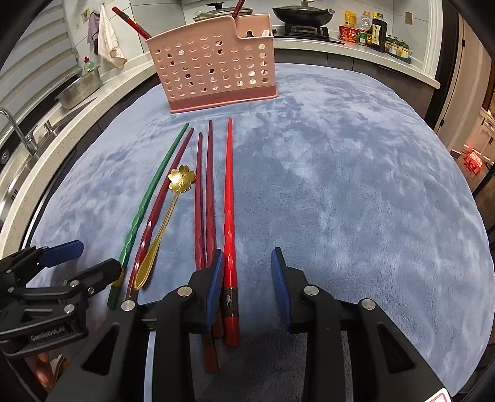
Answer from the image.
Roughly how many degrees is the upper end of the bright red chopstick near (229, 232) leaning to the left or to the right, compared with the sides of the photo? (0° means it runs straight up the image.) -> 1° left.
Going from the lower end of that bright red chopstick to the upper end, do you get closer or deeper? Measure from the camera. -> Deeper.
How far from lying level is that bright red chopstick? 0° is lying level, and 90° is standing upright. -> 1°.
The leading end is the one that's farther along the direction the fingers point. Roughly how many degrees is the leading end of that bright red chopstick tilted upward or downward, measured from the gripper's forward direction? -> 40° up.
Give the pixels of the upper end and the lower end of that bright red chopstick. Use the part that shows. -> (230, 118) and (233, 346)
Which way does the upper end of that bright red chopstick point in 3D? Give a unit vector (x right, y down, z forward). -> (-0.06, -0.80, 0.60)
